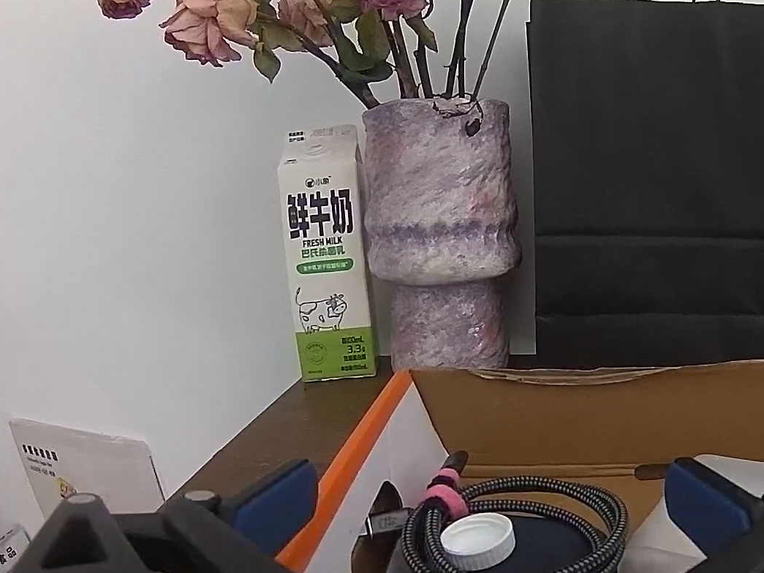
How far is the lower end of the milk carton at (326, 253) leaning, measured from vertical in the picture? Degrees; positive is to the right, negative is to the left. 6
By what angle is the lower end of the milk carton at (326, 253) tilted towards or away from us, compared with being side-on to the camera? Away by 6 degrees
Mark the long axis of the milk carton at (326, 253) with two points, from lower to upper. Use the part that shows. (342, 379) and (316, 127)
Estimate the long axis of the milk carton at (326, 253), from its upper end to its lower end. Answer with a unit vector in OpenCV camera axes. x=0.10, y=0.98, z=0.17
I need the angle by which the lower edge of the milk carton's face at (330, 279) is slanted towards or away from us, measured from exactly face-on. Away by 10 degrees
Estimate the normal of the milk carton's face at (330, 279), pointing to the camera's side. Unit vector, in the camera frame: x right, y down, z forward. x=-0.06, y=0.18, z=-0.98
